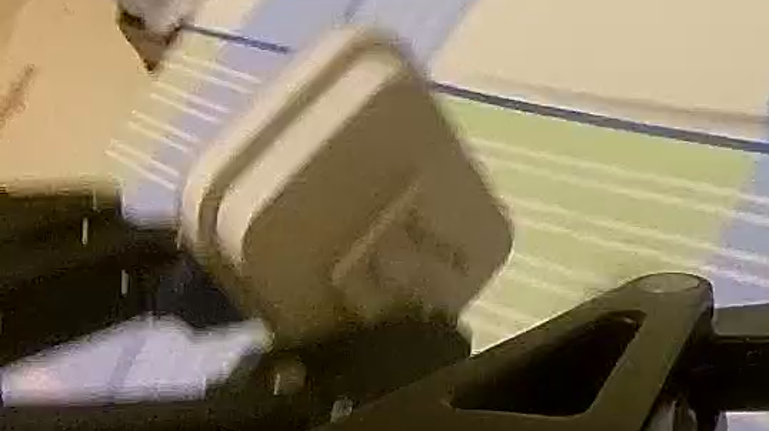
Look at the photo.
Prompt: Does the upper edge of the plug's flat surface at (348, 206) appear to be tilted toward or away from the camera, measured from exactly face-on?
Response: toward the camera

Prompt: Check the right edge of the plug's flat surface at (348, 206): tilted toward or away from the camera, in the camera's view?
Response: away from the camera

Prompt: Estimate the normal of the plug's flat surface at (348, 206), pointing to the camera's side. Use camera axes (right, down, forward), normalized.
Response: x=0.47, y=0.18, z=-0.86

